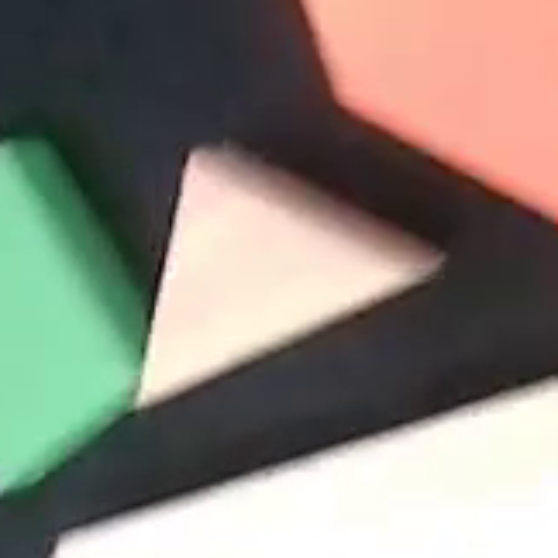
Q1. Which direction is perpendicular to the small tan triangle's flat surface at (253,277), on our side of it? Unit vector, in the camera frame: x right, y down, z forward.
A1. (-0.61, 0.14, -0.78)

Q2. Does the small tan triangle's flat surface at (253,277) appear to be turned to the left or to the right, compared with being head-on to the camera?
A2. Left.

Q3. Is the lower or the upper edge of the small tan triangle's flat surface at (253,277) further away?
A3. Lower.

